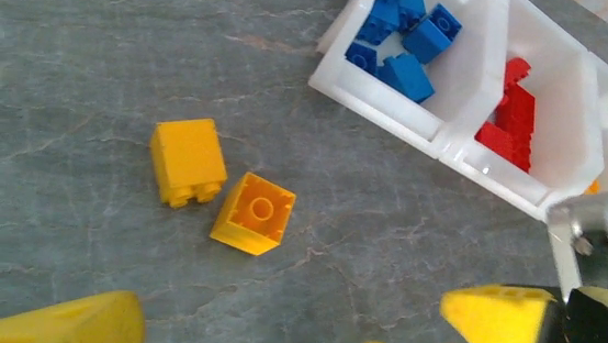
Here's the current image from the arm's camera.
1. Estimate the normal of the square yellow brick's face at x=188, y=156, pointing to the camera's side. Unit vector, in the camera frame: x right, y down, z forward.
(0.41, -0.32, -0.86)
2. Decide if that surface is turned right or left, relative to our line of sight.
Right
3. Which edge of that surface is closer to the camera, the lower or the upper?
The lower edge
